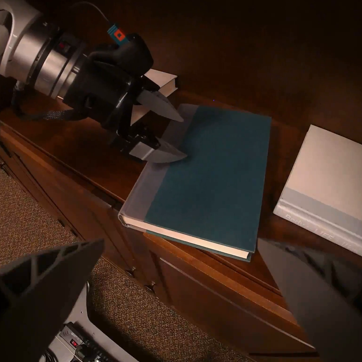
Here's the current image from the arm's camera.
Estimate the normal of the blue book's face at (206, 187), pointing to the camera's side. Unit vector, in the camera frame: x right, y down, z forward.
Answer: (-0.05, -0.62, -0.78)
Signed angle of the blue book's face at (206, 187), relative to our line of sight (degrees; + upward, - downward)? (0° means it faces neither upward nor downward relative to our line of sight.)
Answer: 37
